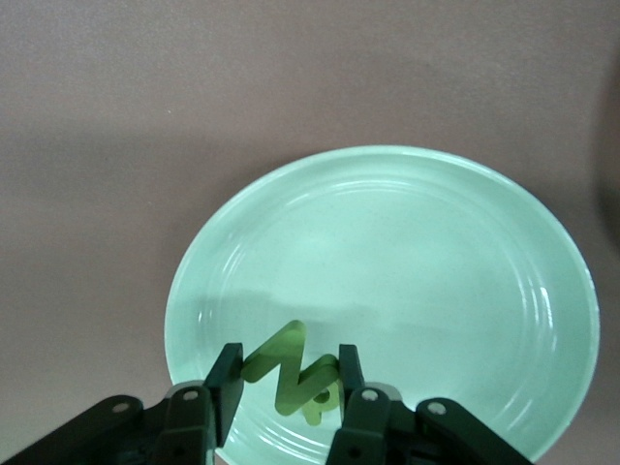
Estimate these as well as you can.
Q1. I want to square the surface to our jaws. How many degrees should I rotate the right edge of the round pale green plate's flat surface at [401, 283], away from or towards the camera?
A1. Turn it 4° away from the camera

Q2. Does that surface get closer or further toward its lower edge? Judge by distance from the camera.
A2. Further

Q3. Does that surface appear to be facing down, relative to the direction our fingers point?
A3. Yes

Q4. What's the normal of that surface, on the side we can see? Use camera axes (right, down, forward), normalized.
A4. [-0.08, 0.31, -0.95]

